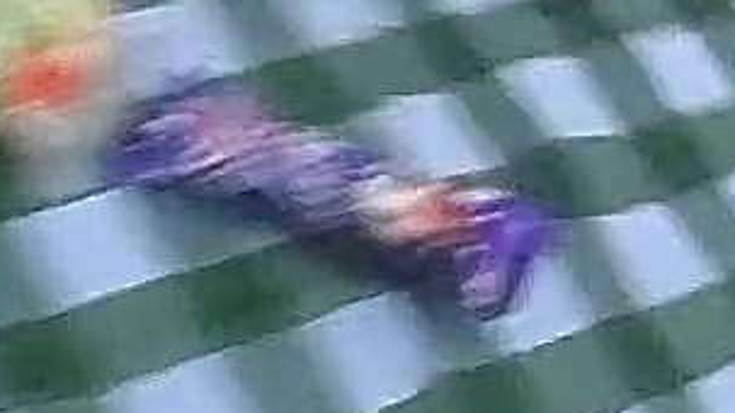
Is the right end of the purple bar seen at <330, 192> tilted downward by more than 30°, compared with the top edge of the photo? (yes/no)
No
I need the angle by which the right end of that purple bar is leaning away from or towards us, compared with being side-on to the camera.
Away by 2°
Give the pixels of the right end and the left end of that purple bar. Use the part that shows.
<538, 277> and <118, 111>
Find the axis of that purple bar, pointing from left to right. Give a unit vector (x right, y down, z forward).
[0.94, 0.35, 0.05]
